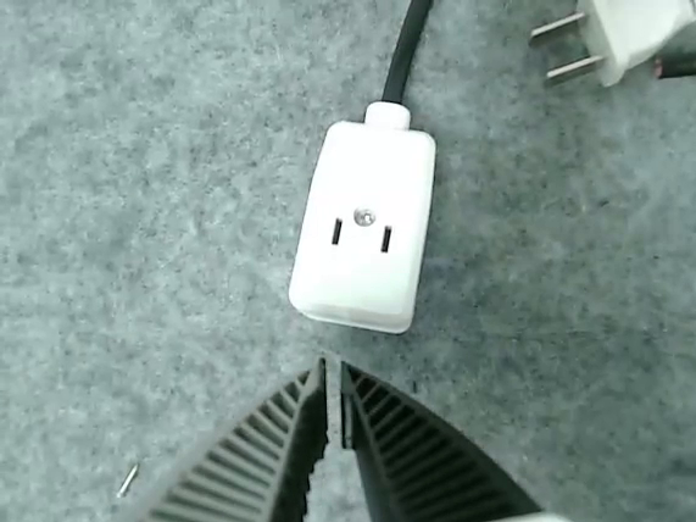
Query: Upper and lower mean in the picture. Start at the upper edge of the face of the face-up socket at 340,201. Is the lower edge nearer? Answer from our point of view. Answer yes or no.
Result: yes
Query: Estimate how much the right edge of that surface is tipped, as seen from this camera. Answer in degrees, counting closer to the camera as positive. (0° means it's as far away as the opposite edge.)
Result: 8
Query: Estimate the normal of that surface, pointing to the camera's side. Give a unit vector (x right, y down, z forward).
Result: (-0.12, -0.25, -0.96)
